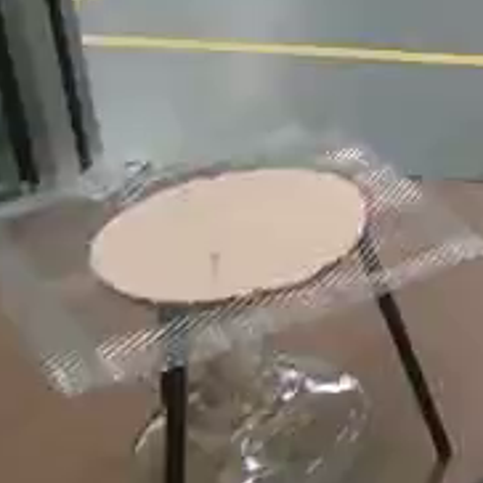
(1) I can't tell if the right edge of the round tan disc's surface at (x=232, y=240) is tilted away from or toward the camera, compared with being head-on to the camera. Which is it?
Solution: Toward
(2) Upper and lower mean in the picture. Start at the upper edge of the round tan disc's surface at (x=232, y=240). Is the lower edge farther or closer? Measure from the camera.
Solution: Closer
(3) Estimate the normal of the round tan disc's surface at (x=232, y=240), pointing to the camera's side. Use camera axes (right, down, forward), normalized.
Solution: x=-0.14, y=-0.86, z=-0.50
